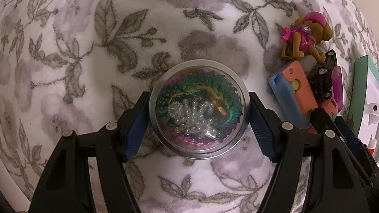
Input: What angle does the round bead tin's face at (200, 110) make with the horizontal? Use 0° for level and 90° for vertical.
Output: 4 degrees
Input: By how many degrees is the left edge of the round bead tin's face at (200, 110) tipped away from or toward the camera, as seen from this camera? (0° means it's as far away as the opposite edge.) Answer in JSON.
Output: {"direction": "toward", "degrees": 5}
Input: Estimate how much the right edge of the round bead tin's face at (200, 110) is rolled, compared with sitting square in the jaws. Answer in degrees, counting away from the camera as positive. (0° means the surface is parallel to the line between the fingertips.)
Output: 3
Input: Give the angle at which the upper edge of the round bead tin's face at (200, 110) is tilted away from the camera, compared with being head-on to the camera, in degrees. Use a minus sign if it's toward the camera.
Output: -5
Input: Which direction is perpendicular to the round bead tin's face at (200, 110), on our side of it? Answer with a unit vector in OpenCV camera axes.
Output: x=0.02, y=0.07, z=-1.00
